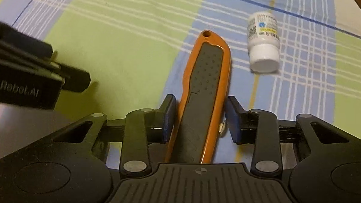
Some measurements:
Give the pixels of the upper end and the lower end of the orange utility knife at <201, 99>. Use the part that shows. <215, 32> and <186, 166>
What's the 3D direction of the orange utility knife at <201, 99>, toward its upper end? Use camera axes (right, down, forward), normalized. (0.24, -0.89, 0.38)
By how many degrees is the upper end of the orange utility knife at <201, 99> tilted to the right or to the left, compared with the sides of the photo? to the right by 12 deg
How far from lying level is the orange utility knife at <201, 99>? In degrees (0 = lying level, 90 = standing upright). 7 deg
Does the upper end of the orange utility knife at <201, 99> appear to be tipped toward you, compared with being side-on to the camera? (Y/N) N
